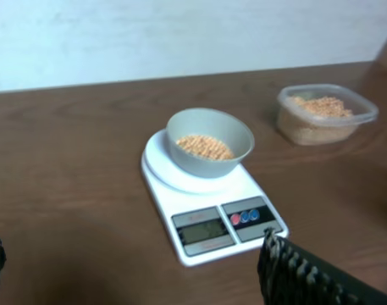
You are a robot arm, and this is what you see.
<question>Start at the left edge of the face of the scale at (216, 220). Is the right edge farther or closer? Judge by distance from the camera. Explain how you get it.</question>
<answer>Normal (right, down, forward): x=0.26, y=-0.66, z=-0.70
Result: farther</answer>
